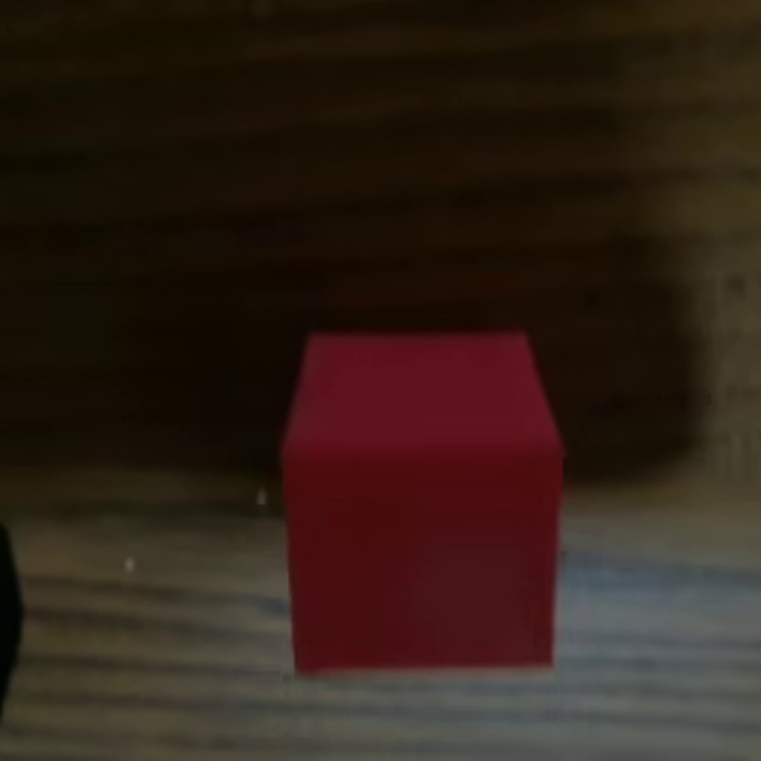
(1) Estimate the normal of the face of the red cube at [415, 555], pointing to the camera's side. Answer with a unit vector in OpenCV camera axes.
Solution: [-0.02, 0.38, -0.92]
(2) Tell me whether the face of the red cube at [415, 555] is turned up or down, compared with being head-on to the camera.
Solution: down
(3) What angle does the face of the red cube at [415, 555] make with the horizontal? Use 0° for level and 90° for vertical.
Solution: 2 deg
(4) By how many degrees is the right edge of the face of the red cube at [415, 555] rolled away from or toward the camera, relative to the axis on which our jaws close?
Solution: 2 deg away from the camera
